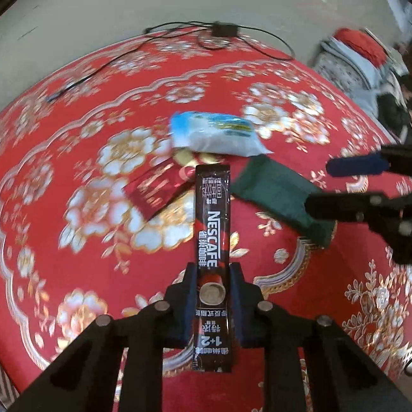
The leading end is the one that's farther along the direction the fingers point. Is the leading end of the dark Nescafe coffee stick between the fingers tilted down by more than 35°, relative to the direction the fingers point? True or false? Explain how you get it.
Ends: upper column 214, row 164; lower column 211, row 372
Axis, lower to upper (right, down, forward): (0.02, -0.92, 0.38)
Fingers: (0.02, -0.20, 0.98)
Result: false

